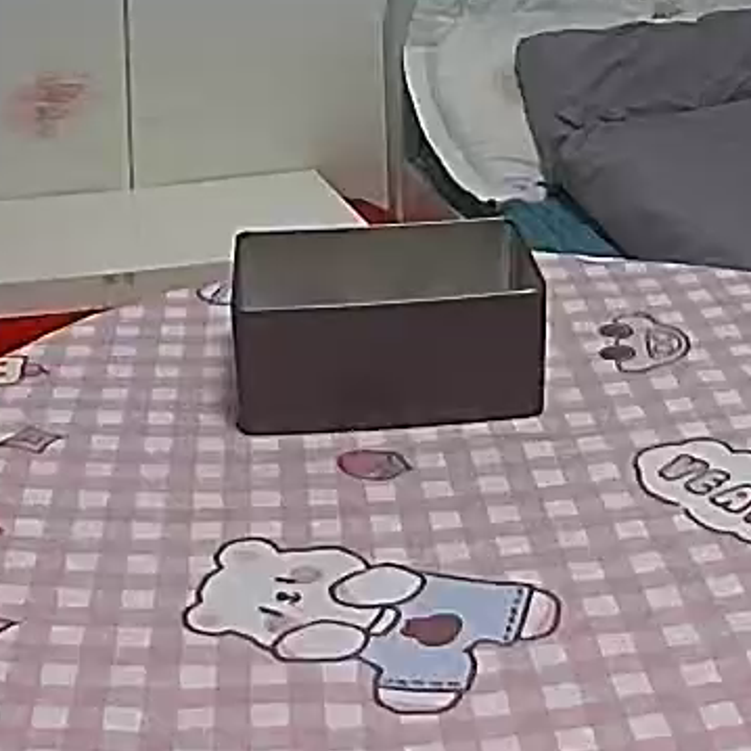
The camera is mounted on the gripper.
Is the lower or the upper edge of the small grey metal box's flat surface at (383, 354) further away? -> the lower edge
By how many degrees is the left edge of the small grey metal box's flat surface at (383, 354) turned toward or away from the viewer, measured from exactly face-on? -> 6 deg toward the viewer
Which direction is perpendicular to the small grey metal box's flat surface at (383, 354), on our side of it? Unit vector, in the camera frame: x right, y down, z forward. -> x=0.08, y=0.48, z=-0.87
